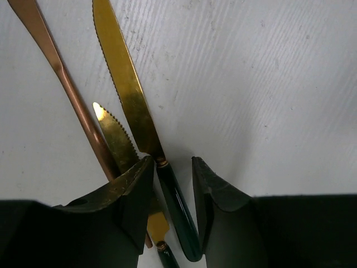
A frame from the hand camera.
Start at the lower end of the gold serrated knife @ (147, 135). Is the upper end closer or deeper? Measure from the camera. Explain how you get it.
Ends: upper (93, 0); lower (198, 260)
Axis, lower to upper (right, down, forward): [-0.34, -0.91, -0.23]
Result: Closer.
